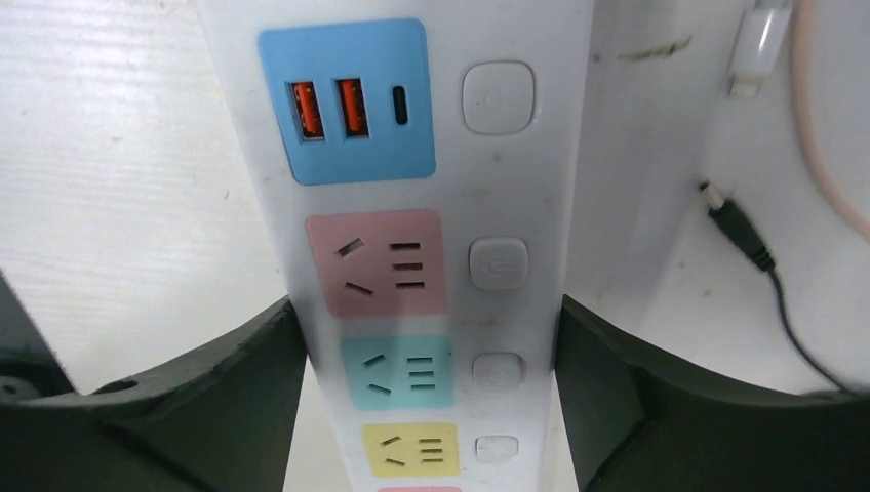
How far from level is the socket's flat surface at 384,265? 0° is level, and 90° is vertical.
3°
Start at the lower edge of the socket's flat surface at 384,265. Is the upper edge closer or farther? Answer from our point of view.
closer
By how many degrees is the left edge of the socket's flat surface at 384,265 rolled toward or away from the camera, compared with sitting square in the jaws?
2° away from the camera
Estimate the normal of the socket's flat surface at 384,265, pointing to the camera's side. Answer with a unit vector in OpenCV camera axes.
x=-0.04, y=0.52, z=-0.85
